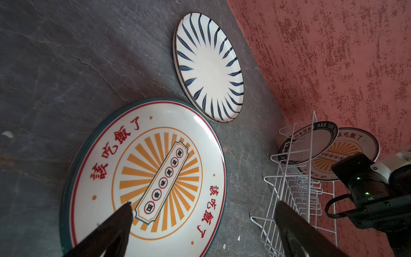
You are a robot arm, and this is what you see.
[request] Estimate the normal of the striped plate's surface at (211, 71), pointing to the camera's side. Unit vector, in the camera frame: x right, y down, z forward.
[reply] [0.72, -0.14, -0.68]
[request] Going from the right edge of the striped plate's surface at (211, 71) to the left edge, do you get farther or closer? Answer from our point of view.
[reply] Closer.
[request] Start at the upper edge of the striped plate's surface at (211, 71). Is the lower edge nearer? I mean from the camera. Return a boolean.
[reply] True
